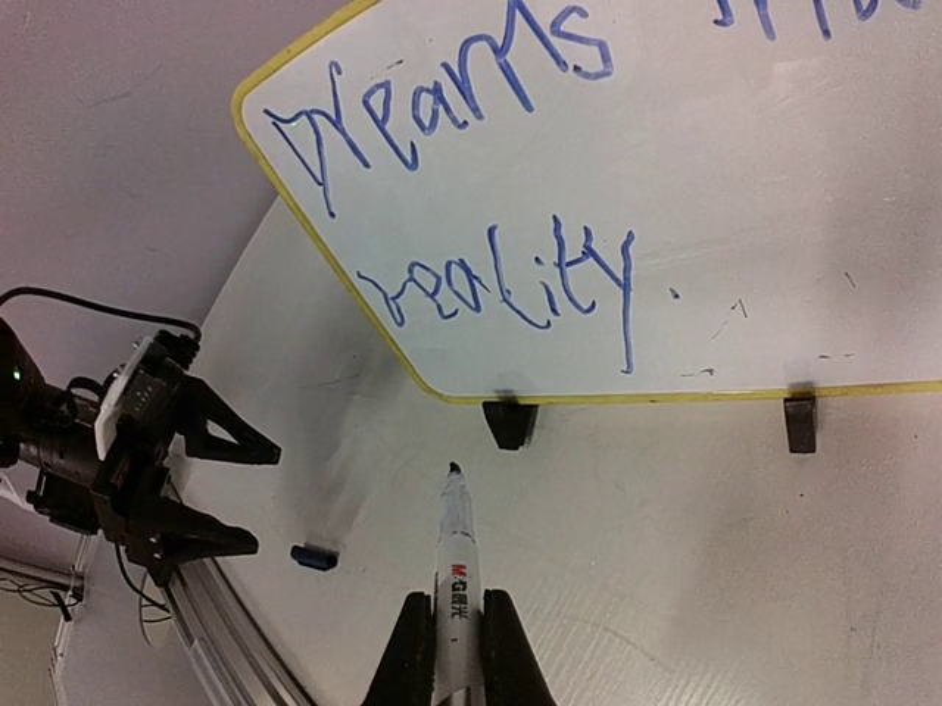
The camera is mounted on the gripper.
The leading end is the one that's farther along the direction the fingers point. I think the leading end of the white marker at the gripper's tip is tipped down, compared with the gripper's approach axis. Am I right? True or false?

True.

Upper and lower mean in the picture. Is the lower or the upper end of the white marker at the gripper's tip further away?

Upper.

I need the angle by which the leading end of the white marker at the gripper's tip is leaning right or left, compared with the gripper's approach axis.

Left by 1°.

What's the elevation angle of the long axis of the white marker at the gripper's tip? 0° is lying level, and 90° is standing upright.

33°.

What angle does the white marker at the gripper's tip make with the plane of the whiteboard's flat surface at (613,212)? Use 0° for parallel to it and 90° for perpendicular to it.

51°.

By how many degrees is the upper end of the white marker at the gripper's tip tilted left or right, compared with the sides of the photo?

Left by 1°.

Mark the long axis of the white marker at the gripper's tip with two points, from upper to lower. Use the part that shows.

(454,462) and (461,705)

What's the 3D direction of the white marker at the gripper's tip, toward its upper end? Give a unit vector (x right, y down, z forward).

x=-0.04, y=-0.31, z=0.95

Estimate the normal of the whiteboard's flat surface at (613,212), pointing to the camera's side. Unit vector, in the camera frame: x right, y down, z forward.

x=-0.39, y=0.70, z=-0.60

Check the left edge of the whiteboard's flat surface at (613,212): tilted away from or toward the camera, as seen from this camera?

Away.

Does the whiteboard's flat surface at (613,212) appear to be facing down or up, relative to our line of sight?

Down.

